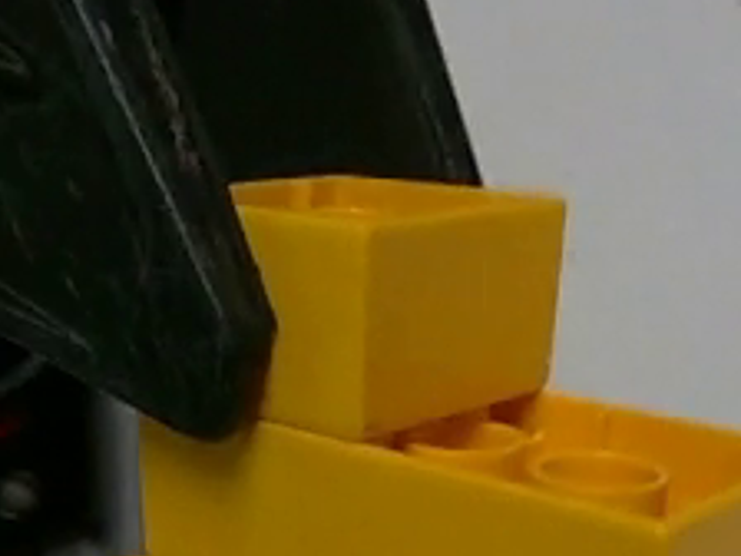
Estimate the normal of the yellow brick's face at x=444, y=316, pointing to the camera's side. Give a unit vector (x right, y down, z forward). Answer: [0.72, 0.12, -0.68]
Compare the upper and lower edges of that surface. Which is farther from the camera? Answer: Lower
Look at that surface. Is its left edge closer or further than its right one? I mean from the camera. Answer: Closer
